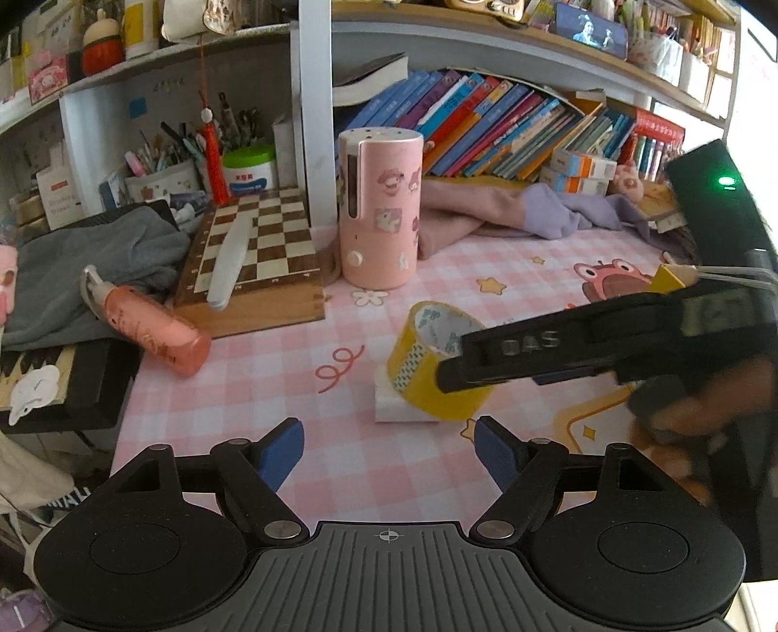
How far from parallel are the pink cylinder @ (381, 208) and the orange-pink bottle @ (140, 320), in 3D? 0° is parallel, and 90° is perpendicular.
72 degrees
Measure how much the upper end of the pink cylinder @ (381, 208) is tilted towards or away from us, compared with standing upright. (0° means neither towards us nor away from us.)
0 degrees
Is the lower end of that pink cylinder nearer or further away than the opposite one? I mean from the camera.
further away
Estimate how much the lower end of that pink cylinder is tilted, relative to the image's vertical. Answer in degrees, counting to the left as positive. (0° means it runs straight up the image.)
0
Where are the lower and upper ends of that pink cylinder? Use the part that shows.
(381, 289) and (382, 127)
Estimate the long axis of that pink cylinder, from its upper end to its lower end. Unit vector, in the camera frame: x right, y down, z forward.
[-0.02, 0.78, 0.63]
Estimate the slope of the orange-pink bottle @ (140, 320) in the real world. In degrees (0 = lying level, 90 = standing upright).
17 degrees
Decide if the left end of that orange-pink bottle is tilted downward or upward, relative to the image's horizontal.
upward
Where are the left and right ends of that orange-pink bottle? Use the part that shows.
(78, 279) and (205, 359)
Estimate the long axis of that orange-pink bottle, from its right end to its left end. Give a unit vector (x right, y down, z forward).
[-0.91, -0.42, 0.00]
